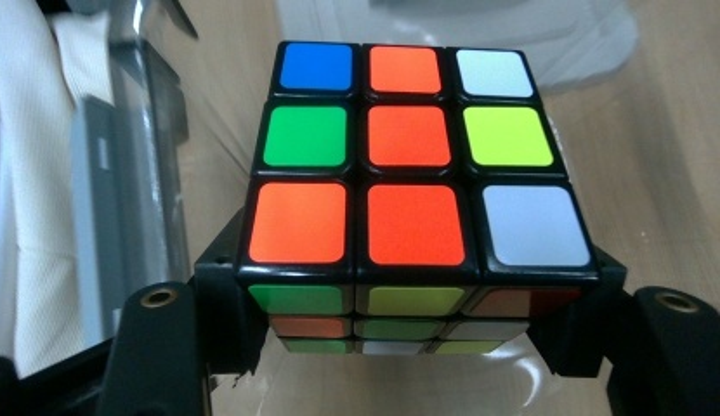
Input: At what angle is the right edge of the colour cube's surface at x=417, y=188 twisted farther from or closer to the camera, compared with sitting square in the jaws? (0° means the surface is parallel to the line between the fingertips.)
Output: 0 degrees
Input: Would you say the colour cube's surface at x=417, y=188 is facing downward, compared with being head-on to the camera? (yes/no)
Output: No
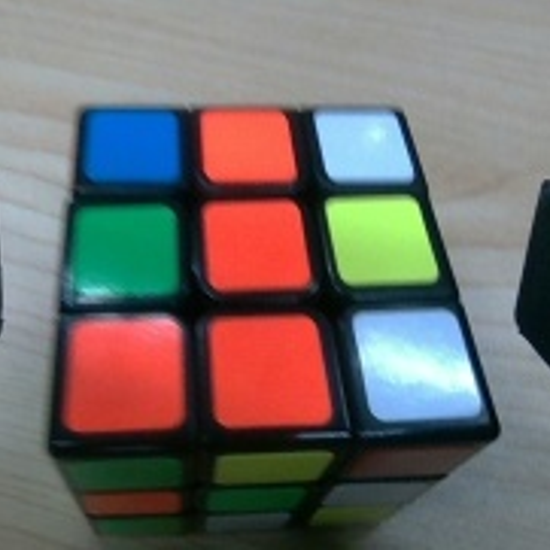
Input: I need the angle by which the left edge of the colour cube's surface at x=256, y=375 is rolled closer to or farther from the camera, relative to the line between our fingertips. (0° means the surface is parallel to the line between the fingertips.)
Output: 0 degrees
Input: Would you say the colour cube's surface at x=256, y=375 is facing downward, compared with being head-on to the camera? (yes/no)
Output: No
